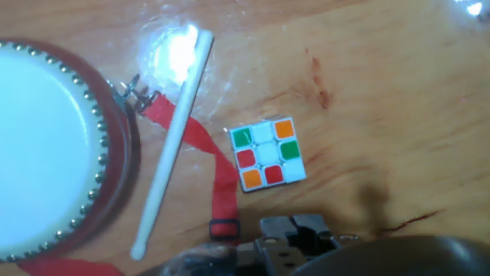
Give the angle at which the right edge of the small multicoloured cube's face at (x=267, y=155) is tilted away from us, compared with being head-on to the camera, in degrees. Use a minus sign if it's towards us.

8

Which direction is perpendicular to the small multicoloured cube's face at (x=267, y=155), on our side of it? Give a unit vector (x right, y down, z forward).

x=0.09, y=-0.02, z=-1.00

